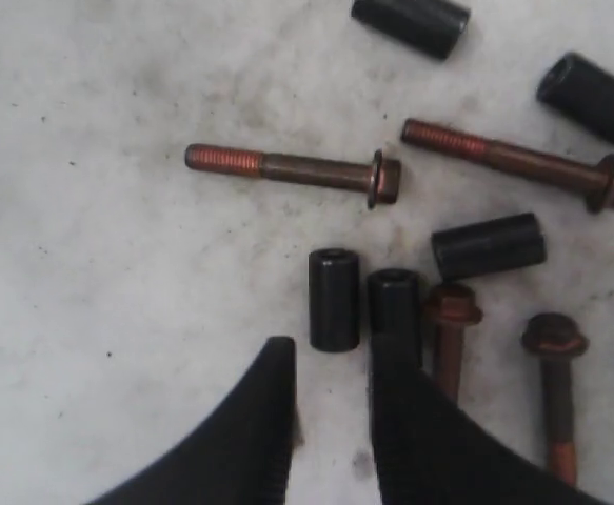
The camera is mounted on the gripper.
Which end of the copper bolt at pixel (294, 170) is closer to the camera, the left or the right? right
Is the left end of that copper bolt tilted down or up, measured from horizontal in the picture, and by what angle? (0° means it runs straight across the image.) up by 8°
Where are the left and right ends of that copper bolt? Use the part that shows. (185, 154) and (399, 184)
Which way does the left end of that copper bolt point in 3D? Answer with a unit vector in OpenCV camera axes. x=-0.98, y=-0.15, z=0.16
